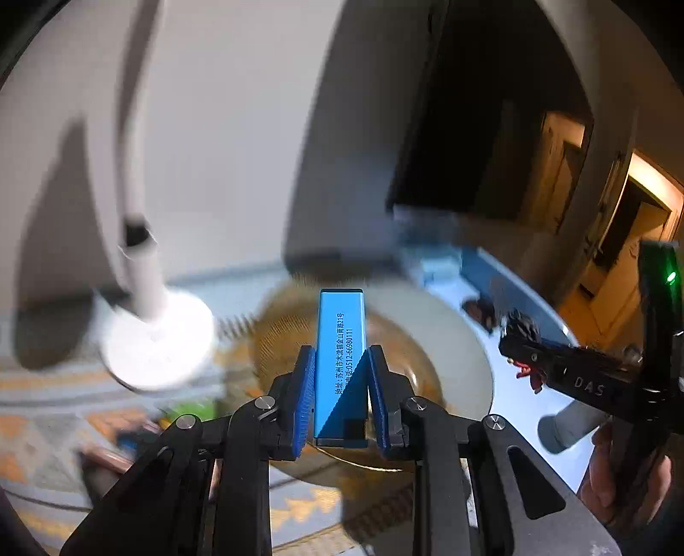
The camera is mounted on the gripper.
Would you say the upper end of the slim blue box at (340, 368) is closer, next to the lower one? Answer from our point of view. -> No.
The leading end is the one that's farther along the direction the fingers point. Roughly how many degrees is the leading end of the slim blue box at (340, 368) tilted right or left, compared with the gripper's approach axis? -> 0°.
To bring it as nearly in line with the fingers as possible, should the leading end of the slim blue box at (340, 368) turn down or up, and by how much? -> Turn it 35° down.
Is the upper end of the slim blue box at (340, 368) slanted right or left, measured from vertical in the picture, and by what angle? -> 0°.
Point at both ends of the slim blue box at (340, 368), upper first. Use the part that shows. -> (340, 289) and (340, 447)
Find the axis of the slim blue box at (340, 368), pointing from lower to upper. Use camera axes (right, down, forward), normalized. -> x=-0.01, y=-0.75, z=0.66
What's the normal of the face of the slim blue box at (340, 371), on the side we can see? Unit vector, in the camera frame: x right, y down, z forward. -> x=0.03, y=-0.66, z=-0.75
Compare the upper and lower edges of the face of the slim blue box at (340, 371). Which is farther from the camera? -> Upper.
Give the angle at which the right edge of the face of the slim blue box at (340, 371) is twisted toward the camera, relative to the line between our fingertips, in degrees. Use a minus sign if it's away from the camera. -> 0
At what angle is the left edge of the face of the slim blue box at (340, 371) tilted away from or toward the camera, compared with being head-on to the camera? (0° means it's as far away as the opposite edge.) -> 2° toward.
